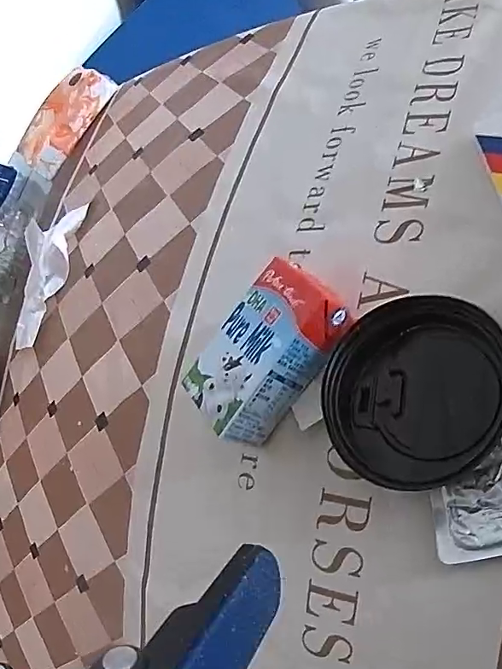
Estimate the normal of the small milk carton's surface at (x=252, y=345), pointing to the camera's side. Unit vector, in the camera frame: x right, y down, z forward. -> (-0.60, -0.35, -0.72)
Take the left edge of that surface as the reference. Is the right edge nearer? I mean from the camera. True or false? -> true
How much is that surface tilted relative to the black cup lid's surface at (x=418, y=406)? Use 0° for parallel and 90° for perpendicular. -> 3 degrees
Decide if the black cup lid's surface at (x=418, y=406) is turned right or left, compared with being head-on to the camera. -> left
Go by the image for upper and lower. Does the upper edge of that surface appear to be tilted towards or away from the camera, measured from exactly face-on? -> away
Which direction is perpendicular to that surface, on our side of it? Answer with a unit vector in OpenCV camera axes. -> (-0.57, -0.34, -0.75)
